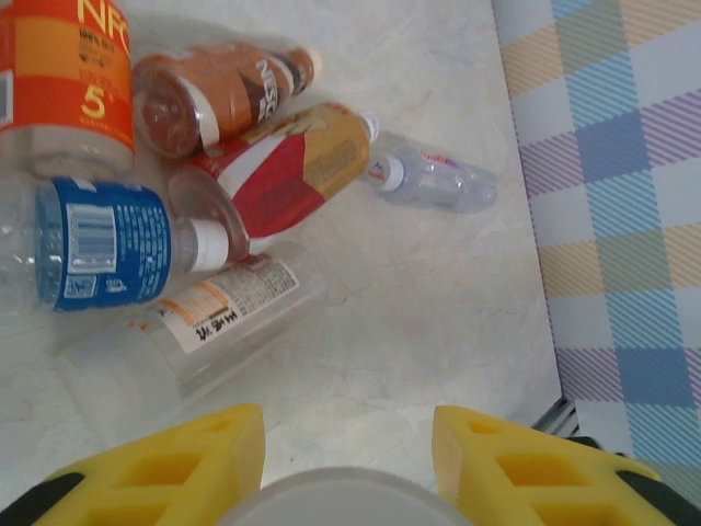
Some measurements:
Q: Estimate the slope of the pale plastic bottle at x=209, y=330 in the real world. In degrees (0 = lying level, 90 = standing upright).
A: 0 degrees
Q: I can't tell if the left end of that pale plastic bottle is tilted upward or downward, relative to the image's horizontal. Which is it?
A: downward
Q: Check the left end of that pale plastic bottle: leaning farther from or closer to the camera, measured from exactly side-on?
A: closer to the camera
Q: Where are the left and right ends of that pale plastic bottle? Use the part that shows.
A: x=80, y=409 and x=316, y=264
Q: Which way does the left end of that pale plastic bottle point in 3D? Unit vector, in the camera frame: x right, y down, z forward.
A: x=-0.60, y=0.40, z=-0.69
